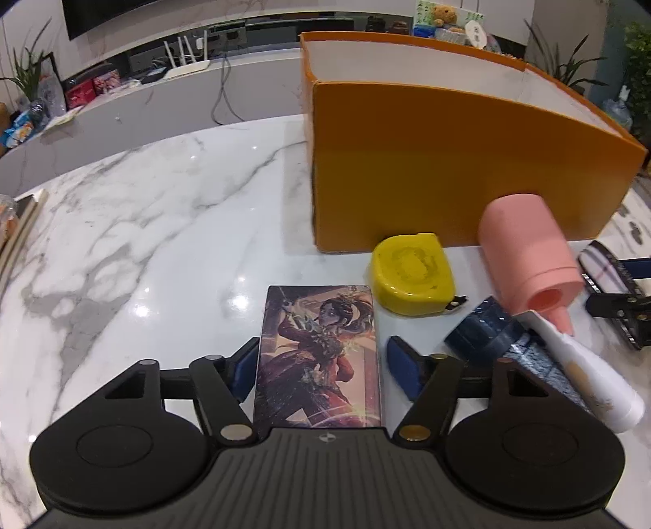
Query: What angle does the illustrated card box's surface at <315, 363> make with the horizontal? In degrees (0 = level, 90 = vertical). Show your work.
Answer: Normal (right, down, forward): x=-0.02, y=-0.65, z=-0.76
Up: x=-0.01, y=-0.63, z=-0.78
Result: 1 deg.
